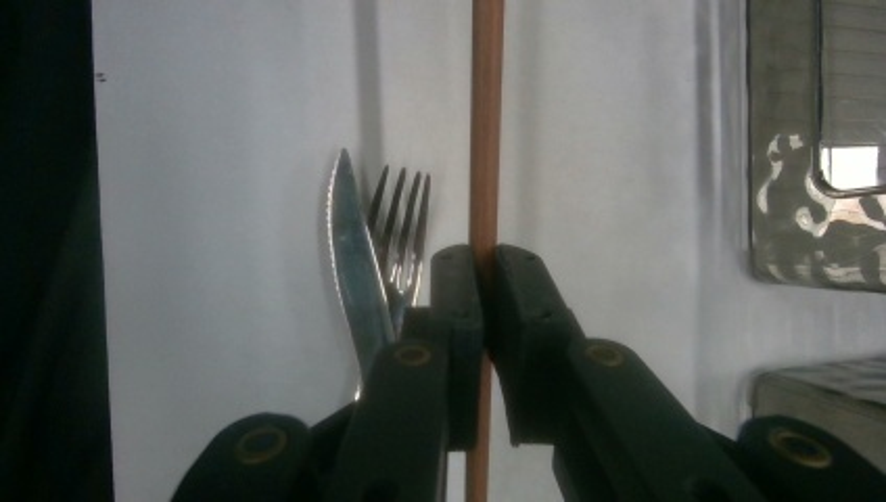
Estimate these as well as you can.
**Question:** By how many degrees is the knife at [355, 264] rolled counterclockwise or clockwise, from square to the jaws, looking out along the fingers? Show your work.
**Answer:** Ends: upper [331, 151]; lower [380, 378]
Axis, lower to upper (right, down, forward): x=-0.20, y=-0.98, z=-0.05
Fingers: x=-0.01, y=-0.31, z=0.95
Result: 12° CCW

